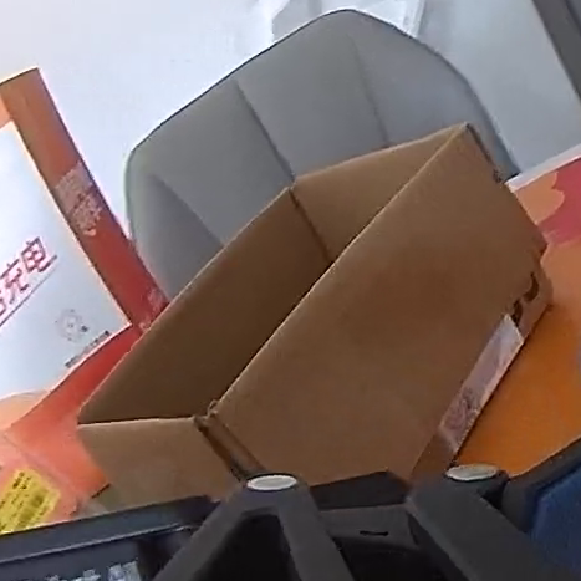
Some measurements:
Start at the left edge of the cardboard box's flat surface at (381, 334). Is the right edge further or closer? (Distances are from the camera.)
further
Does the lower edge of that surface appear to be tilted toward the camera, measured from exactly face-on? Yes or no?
yes
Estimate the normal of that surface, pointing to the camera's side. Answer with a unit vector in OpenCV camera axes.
x=0.51, y=-0.20, z=-0.84
